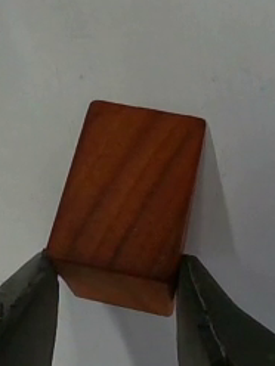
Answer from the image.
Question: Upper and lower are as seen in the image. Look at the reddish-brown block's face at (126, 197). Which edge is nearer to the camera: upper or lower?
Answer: The lower edge

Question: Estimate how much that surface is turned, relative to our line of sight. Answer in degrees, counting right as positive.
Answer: -9

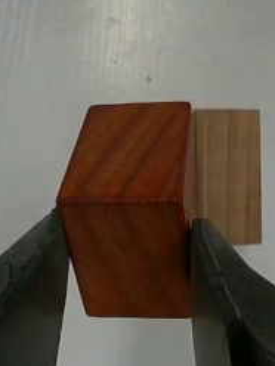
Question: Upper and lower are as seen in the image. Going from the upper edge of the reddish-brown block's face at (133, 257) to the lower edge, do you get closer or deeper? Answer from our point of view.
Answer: Deeper

